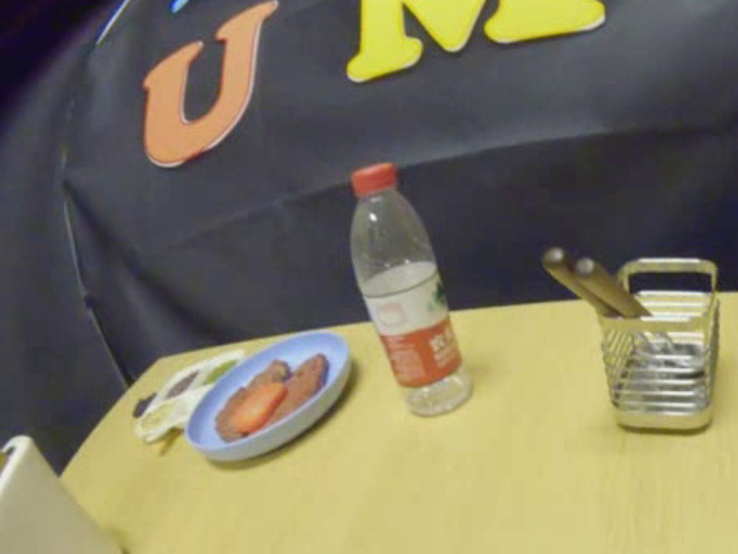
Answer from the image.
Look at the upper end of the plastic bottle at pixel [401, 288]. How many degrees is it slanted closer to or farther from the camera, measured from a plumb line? farther by 3°
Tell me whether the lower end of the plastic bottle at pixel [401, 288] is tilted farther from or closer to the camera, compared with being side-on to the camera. farther
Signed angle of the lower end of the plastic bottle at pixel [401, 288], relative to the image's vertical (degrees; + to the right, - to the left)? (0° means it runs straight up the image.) 17
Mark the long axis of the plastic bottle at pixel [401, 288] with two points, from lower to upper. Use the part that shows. [446, 410] and [370, 166]
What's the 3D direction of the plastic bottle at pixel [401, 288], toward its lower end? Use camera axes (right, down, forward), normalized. [0.32, 0.92, 0.21]
